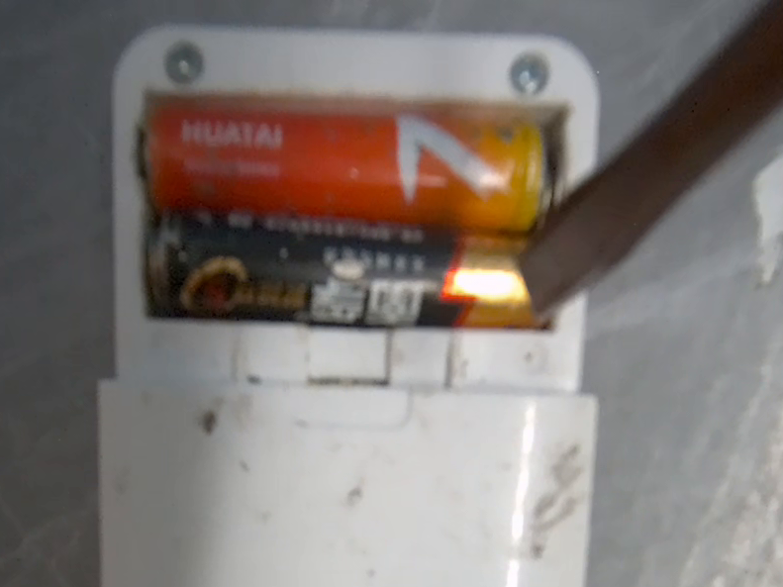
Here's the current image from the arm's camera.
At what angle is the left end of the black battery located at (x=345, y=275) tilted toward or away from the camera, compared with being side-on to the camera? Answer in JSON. {"direction": "toward", "degrees": 1}
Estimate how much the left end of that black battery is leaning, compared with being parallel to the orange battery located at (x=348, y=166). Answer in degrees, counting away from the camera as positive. 0
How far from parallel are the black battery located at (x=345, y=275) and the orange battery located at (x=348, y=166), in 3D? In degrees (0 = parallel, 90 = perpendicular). 1 degree
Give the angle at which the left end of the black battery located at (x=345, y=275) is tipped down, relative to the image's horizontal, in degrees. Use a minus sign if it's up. -3
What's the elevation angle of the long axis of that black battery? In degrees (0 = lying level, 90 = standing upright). 8 degrees
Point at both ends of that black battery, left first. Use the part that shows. (x=146, y=264) and (x=542, y=286)
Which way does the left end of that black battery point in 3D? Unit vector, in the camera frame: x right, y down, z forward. [-0.99, -0.06, -0.08]
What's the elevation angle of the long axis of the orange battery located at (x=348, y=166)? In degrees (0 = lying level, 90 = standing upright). 8 degrees
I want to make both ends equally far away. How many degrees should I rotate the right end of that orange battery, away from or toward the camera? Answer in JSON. {"turn": "toward", "degrees": 1}
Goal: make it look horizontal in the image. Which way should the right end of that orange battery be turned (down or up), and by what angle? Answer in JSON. {"turn": "up", "degrees": 4}
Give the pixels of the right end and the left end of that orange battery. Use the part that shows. (x=553, y=181) and (x=141, y=150)
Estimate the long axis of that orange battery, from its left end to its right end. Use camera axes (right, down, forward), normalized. [0.99, 0.08, 0.08]
